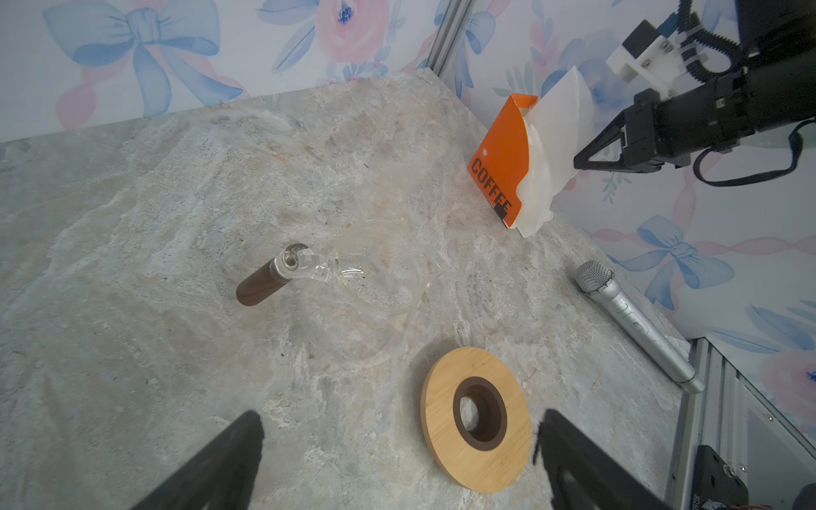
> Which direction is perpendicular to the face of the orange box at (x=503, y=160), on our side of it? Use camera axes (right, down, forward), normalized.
(-0.85, 0.29, -0.44)
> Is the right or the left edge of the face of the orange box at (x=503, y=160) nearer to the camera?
right
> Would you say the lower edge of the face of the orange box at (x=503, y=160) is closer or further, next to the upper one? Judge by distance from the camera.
further
